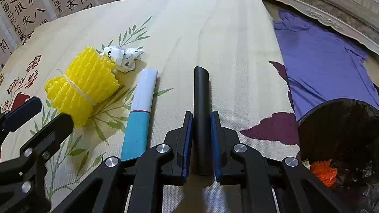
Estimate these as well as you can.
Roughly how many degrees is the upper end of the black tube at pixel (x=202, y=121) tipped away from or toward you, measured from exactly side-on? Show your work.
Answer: Ends: upper (x=201, y=66); lower (x=203, y=176)
Axis, lower to upper (right, down, forward): [0.04, -0.87, 0.50]
Result: Away by 28 deg.
